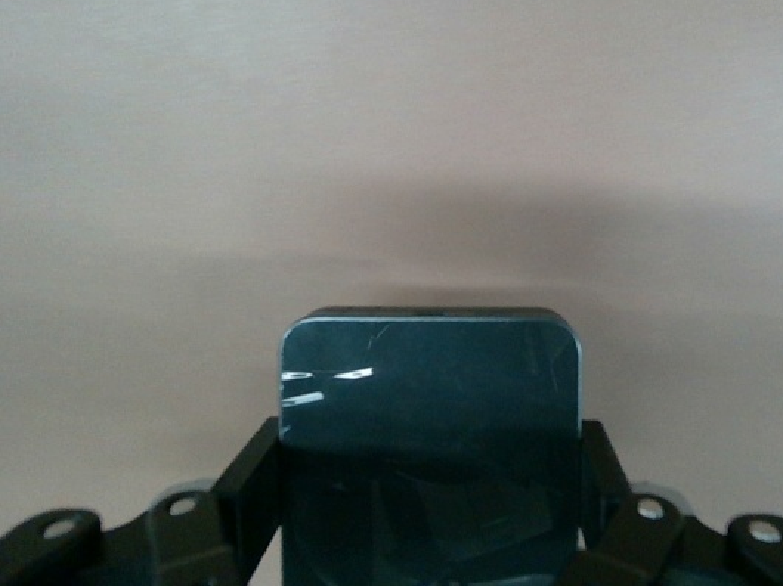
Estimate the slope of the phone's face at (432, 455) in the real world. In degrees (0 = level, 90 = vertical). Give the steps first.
Normal (right, down, forward): x=-0.08, y=0.11, z=-0.99
Up: x=-0.06, y=0.30, z=-0.95
Result: 11°
